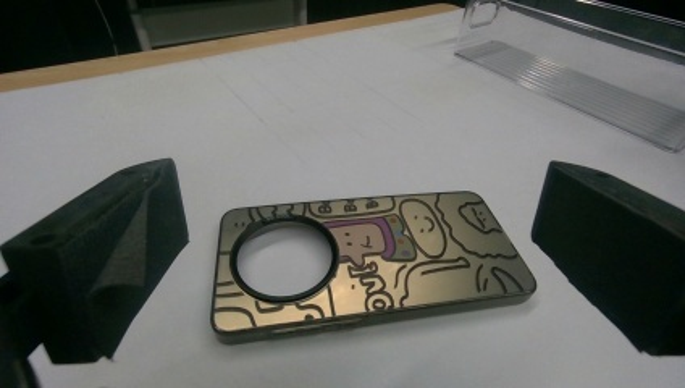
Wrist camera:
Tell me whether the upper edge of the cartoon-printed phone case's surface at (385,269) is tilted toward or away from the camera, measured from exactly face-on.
away
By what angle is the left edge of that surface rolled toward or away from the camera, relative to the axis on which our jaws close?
3° toward
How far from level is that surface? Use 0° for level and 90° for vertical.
2°
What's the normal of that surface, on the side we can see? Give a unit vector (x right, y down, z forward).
x=0.06, y=-0.71, z=-0.71
